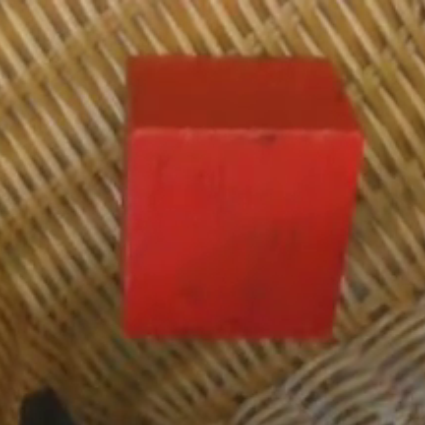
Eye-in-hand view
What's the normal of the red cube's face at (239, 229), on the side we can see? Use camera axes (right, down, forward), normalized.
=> [0.08, 0.43, -0.90]
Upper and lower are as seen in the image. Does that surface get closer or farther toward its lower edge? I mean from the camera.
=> farther
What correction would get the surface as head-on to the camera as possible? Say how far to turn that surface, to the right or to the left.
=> turn it to the left by 6°
